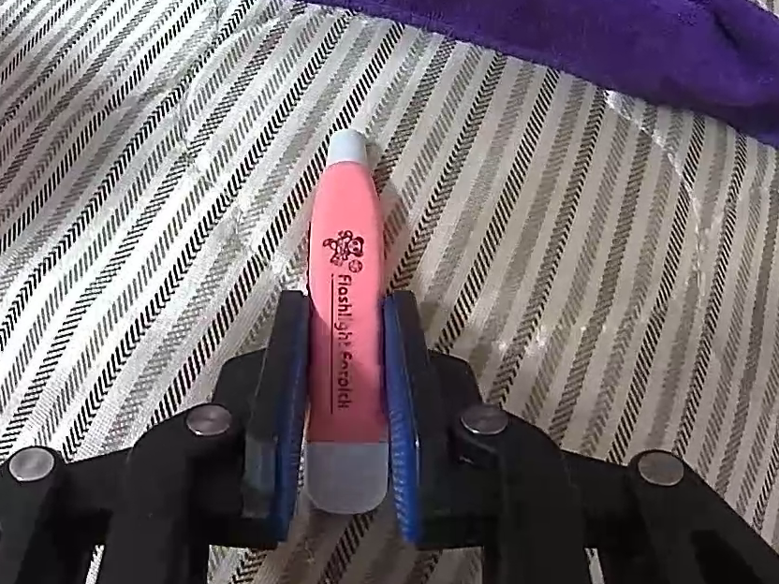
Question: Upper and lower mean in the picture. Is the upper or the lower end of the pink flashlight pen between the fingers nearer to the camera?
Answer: Lower

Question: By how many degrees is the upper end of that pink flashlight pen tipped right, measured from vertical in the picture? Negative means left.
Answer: -1

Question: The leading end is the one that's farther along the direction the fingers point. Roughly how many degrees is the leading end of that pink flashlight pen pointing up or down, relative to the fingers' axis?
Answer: 43 degrees up

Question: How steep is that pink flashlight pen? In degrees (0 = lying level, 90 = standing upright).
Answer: 2 degrees

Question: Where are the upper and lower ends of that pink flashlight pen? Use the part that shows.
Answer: (343, 130) and (347, 514)

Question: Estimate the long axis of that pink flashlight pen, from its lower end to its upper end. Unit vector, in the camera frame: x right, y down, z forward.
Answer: [-0.04, -0.94, 0.33]

